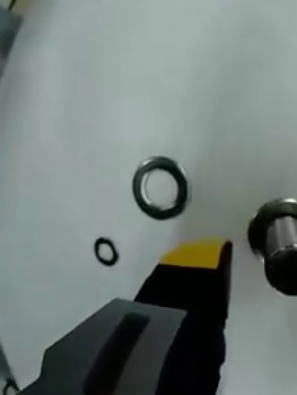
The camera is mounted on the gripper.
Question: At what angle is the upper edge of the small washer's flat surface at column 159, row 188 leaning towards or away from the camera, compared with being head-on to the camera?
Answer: towards by 4°

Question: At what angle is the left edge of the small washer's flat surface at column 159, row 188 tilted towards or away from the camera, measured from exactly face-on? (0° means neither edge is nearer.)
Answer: away by 23°

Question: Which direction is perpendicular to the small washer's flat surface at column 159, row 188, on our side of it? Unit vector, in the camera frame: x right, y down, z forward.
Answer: (-0.42, 0.10, -0.90)

